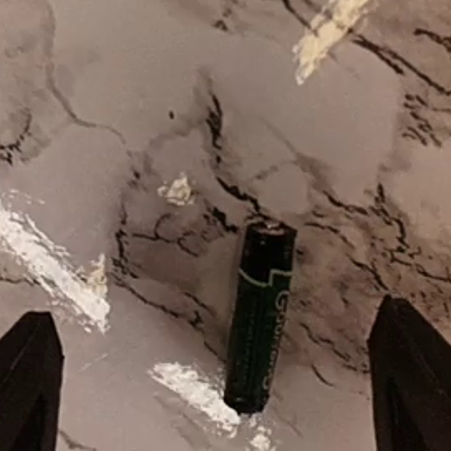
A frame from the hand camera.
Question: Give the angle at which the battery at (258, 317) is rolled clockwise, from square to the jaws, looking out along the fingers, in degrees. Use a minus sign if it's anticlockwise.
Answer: 8

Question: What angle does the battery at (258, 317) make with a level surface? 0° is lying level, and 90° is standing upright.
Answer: 0°

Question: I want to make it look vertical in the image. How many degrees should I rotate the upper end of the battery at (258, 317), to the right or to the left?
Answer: turn it 9° left

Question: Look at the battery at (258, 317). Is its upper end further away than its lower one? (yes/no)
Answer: no

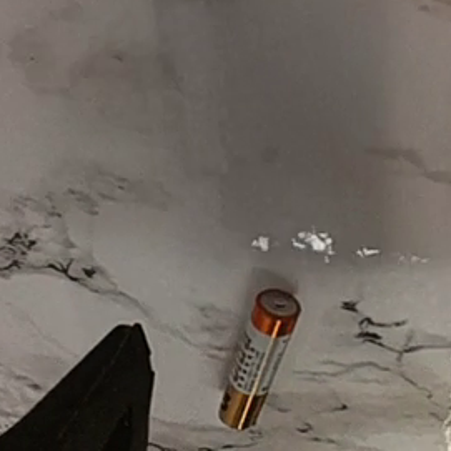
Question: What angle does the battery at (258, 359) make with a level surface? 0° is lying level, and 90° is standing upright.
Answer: 1°

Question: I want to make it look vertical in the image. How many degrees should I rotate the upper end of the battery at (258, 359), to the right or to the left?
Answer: turn it 22° left

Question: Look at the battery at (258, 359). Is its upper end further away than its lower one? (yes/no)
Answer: no

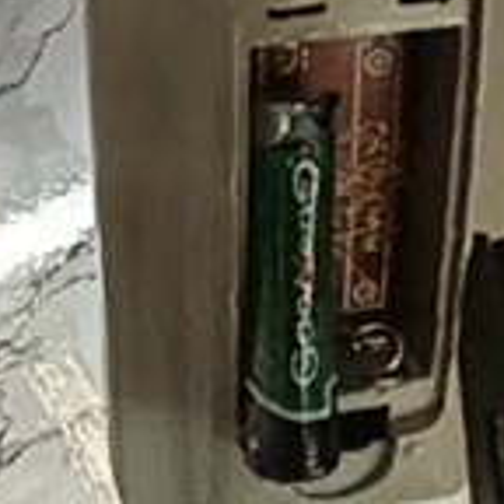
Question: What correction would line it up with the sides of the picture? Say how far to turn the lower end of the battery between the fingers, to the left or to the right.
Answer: turn it 1° right

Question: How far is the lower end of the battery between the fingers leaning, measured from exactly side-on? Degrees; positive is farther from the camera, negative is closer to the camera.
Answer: 32

